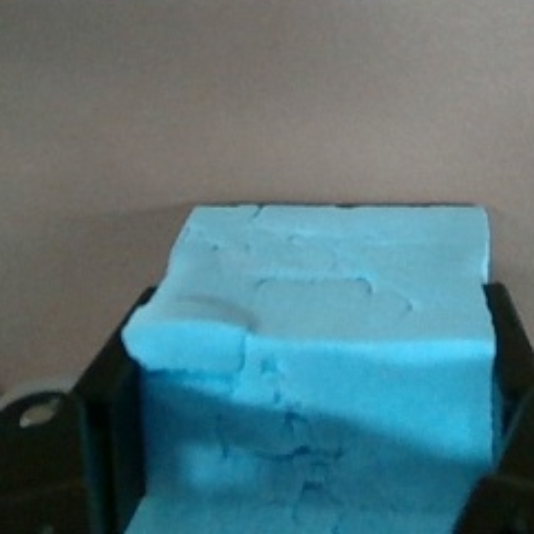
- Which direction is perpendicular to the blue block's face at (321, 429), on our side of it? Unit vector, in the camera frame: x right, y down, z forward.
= x=-0.13, y=0.33, z=-0.93
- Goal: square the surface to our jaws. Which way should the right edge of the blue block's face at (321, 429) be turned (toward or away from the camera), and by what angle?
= turn it 1° away from the camera
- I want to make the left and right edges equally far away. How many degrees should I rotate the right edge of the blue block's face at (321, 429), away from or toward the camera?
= turn it 5° away from the camera
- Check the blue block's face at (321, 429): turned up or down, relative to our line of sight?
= down
